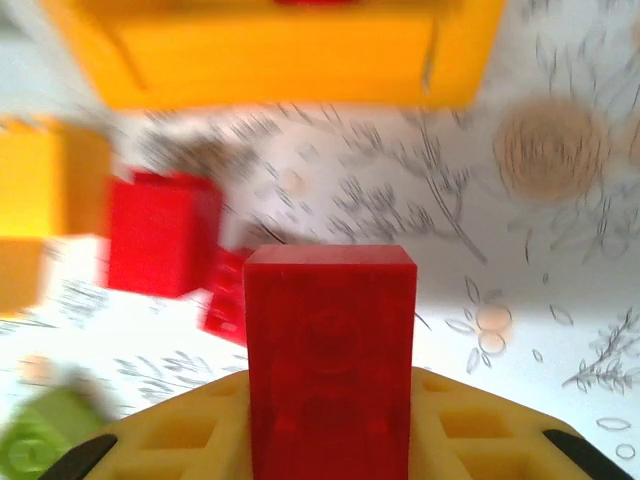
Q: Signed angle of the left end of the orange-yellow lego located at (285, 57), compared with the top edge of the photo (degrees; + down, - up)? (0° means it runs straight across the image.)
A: 1
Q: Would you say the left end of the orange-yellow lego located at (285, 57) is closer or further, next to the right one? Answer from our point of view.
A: Further.
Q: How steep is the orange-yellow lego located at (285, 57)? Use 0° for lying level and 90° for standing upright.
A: 2°.
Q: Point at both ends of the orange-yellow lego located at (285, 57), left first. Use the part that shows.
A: (58, 62) and (495, 56)
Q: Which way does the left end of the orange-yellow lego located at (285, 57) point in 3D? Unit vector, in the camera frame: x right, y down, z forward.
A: [-0.99, -0.04, 0.11]
